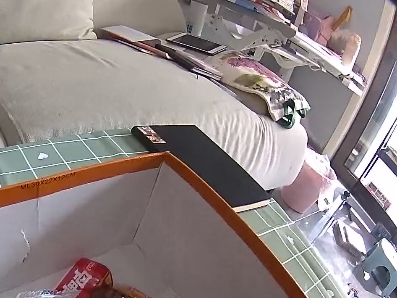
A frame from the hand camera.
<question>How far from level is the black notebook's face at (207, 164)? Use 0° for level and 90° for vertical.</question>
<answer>1°.</answer>
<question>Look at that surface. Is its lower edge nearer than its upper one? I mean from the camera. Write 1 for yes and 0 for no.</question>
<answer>1</answer>
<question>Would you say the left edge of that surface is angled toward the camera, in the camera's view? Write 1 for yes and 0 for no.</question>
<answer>1</answer>
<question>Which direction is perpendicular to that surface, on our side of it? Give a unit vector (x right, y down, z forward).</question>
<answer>[0.36, -0.82, -0.44]</answer>
